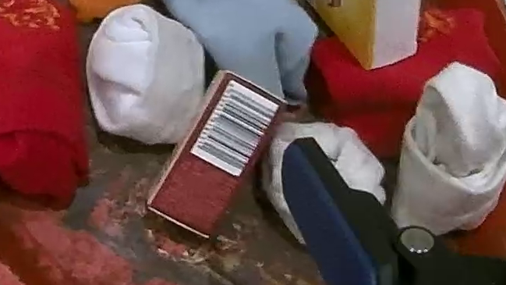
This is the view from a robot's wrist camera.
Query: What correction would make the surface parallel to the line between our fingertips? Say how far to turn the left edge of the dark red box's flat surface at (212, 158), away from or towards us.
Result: turn it 5 degrees towards us
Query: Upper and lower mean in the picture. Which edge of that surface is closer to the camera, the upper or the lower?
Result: the upper edge
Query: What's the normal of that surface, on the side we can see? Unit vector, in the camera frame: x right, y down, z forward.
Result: x=0.18, y=0.17, z=-0.97
